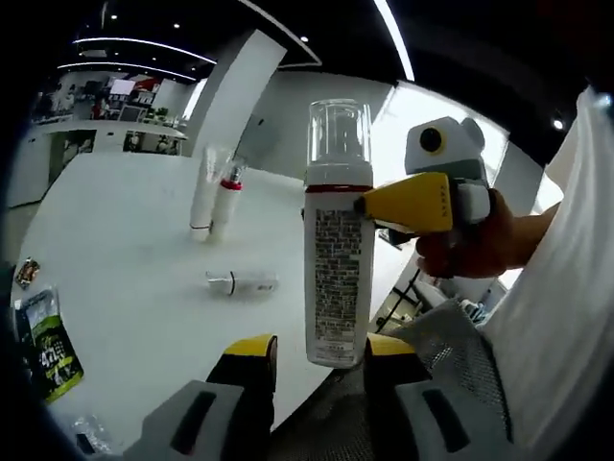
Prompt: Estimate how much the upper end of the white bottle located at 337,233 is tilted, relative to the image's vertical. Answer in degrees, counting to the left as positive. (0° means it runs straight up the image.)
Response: -2

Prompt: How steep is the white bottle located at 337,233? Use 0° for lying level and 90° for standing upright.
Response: 60°

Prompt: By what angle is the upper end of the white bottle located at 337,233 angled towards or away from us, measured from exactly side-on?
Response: 0°

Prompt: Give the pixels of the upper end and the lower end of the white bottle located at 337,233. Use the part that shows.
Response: 338,100 and 330,367

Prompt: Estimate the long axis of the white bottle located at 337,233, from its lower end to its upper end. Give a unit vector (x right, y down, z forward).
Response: x=0.03, y=-1.00, z=0.01

